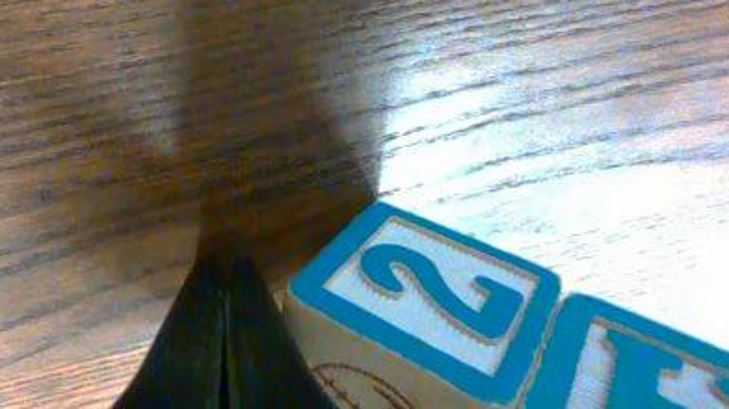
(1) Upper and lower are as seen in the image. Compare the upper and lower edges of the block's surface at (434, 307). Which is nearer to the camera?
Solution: The lower edge.
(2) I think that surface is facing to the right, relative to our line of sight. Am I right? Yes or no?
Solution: Yes.
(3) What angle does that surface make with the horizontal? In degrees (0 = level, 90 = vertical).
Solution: 83 deg.
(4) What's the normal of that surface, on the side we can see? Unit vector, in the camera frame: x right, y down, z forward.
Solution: [0.17, -0.77, -0.61]
